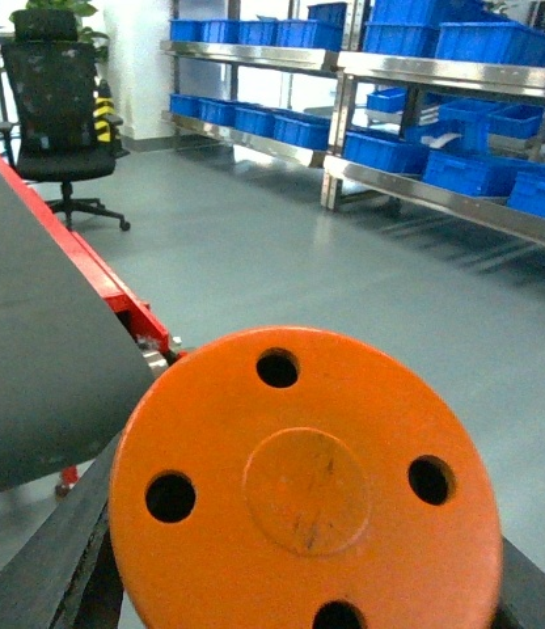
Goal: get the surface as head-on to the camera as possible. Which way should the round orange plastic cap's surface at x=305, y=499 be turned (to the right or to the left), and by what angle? Turn it 11 degrees to the left
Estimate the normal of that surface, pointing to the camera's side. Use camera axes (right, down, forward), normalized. (0.13, -0.28, -0.95)
